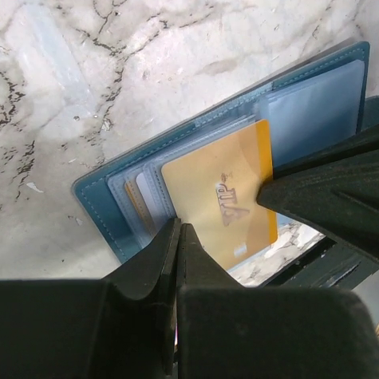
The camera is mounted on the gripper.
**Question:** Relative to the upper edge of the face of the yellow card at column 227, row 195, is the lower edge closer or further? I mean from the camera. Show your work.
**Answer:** Normal (right, down, forward): x=0.42, y=0.47, z=-0.78
Result: further

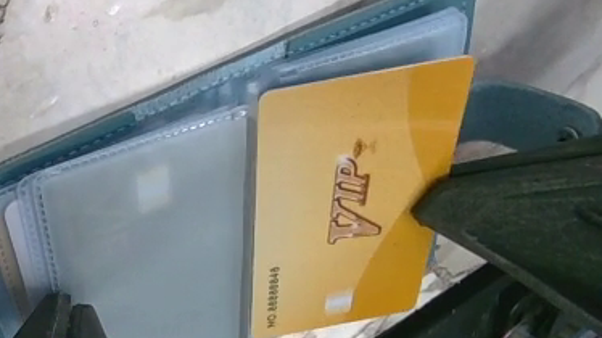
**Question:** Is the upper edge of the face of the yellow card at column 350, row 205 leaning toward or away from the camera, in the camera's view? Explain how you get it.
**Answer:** Normal (right, down, forward): x=0.42, y=0.49, z=-0.77
Result: toward

